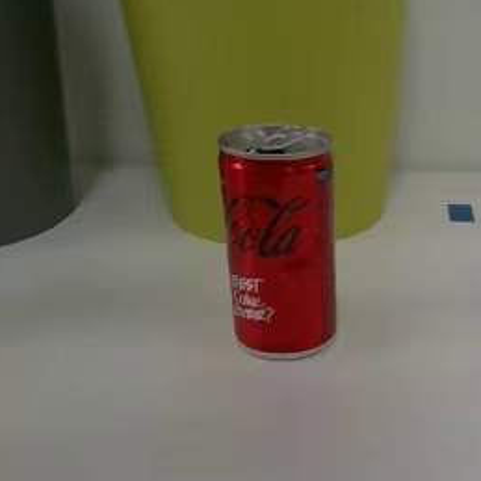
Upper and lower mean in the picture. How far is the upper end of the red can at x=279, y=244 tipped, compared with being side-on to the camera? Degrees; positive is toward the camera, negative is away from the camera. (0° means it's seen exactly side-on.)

25

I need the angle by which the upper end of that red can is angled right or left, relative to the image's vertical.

left by 2 degrees

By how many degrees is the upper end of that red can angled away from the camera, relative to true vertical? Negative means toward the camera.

-1

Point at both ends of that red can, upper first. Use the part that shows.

x=275, y=127 and x=284, y=356

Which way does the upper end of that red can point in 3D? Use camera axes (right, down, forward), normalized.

[-0.05, -0.91, -0.41]

